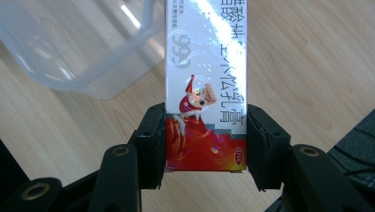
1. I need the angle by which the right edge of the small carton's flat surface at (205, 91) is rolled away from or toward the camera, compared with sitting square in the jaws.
2° toward
